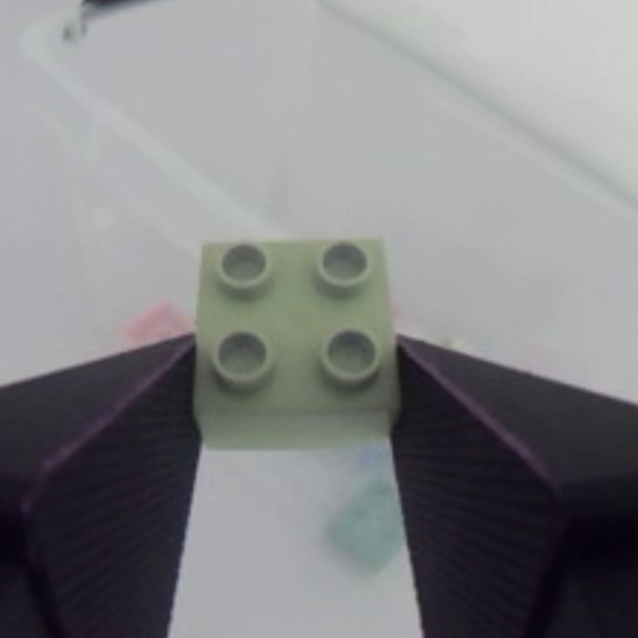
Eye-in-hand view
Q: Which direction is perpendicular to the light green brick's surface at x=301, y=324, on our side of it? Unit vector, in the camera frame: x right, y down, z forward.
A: (-0.01, -0.35, -0.94)
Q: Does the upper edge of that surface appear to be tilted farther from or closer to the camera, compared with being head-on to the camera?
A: farther from the camera
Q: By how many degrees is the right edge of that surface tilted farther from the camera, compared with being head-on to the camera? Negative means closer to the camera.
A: -2
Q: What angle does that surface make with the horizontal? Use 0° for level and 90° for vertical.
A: 22°
